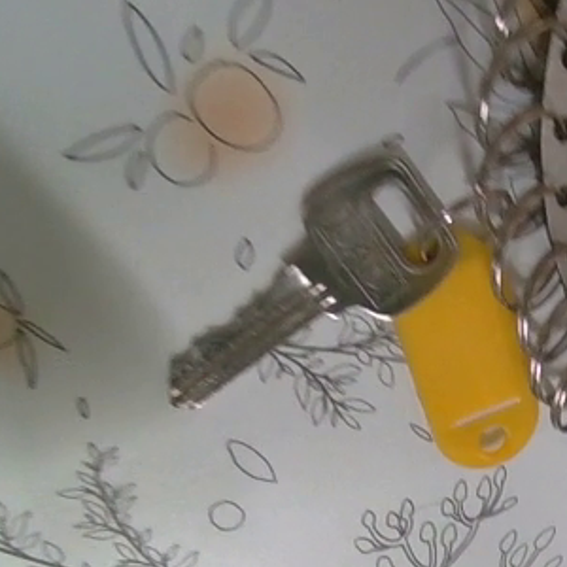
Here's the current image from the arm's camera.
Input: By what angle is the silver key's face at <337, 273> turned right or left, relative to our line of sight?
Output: right by 7 deg
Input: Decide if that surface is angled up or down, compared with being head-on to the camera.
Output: down
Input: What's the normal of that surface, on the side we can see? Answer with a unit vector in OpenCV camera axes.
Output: x=0.05, y=0.23, z=-0.97
